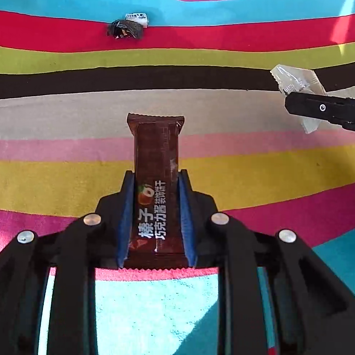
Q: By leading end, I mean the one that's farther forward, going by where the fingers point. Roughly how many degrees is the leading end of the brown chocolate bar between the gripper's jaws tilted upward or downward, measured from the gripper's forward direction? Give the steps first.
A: Ends: upper 155,113; lower 157,268
Axis, lower to upper (right, down, forward): x=-0.06, y=-0.88, z=0.47
Fingers: x=-0.09, y=-0.49, z=0.87
Result: Up by 32°.
